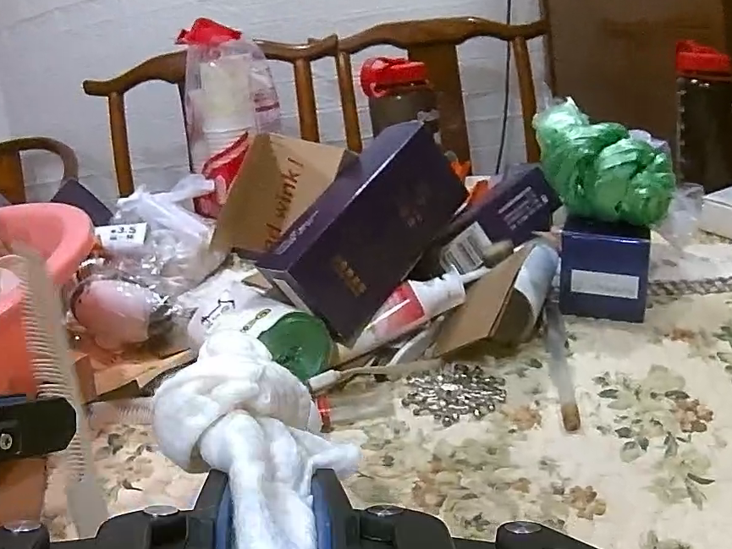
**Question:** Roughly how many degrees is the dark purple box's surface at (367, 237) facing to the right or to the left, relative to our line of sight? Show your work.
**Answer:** Normal (right, down, forward): [0.54, 0.09, -0.84]
Result: to the right by 33°

